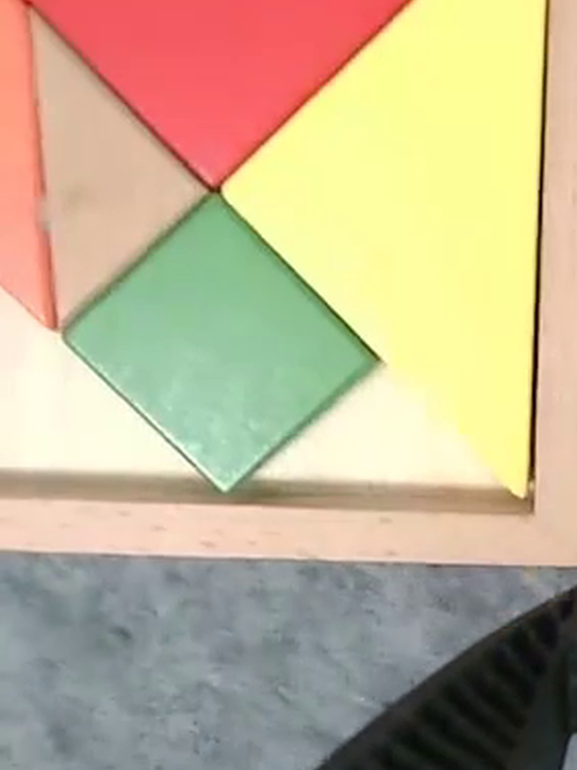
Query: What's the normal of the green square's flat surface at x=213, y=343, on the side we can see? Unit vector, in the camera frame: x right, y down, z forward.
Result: x=-0.34, y=0.20, z=-0.92
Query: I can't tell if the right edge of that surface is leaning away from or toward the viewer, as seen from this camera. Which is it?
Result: Toward the viewer
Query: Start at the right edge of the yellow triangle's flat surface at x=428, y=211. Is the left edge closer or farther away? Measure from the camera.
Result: Farther away
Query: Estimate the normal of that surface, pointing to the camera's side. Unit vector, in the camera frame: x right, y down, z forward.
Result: x=-0.31, y=0.20, z=-0.93
